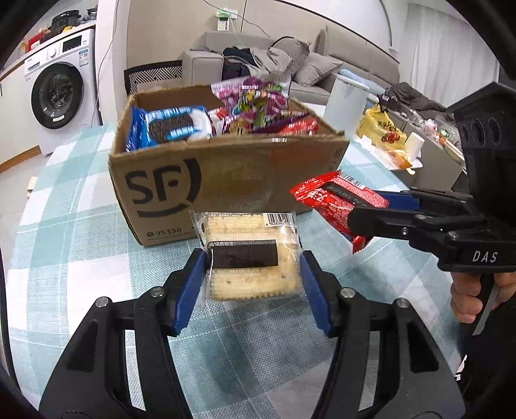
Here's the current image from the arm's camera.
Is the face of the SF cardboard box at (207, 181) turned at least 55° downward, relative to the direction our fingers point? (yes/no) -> No.
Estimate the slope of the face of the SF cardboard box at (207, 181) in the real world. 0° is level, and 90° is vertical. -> 89°.
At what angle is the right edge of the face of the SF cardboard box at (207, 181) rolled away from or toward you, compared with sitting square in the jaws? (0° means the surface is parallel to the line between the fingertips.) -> Away by 20°.
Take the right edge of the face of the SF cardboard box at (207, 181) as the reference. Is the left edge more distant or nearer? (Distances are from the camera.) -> Nearer.
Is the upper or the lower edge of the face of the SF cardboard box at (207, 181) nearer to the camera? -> Upper.
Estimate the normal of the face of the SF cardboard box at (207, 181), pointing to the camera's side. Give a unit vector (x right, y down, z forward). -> x=0.37, y=0.73, z=-0.58
